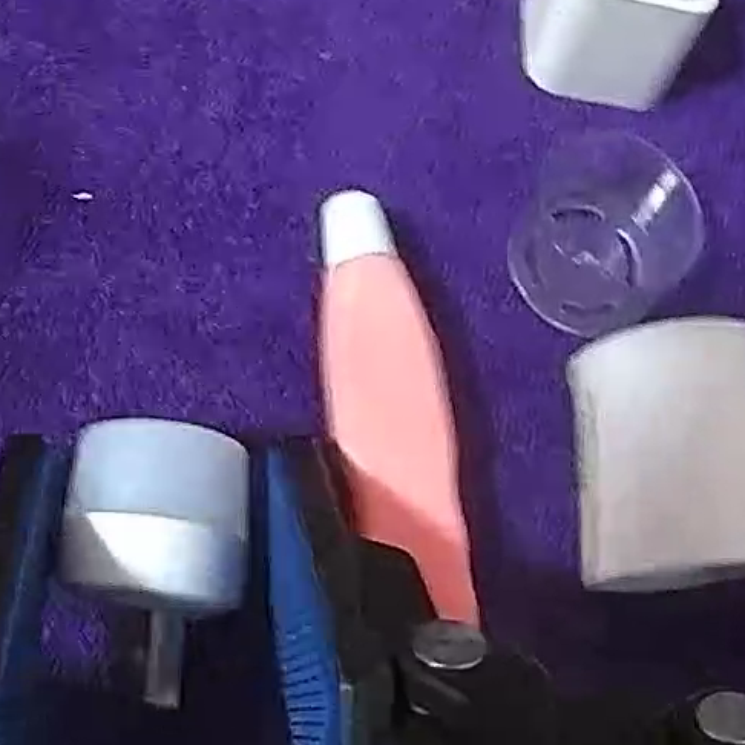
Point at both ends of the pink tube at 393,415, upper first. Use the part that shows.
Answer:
330,196 and 447,634
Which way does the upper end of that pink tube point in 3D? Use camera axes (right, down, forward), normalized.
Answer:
(-0.25, -0.91, 0.32)
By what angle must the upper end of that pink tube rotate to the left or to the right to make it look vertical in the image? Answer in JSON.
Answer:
{"turn": "right", "degrees": 15}
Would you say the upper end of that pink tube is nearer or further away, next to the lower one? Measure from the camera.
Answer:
further away
